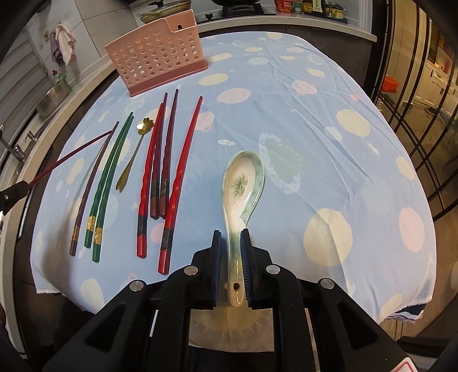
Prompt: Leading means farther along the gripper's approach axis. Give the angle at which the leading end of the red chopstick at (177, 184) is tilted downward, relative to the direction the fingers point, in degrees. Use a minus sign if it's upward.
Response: -46

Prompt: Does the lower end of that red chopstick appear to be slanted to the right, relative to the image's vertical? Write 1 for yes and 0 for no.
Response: 0

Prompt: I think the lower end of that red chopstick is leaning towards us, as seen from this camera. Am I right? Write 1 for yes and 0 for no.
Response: 1

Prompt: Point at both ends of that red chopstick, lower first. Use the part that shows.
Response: (162, 274) and (202, 96)

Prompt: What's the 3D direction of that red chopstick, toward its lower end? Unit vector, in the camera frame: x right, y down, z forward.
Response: (-0.05, 0.86, -0.52)

